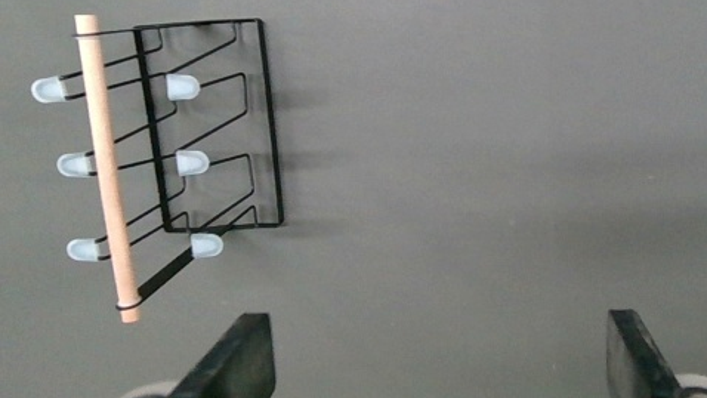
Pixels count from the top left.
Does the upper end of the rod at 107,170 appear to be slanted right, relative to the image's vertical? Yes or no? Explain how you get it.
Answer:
Ends: upper 85,15; lower 130,322
Result: No
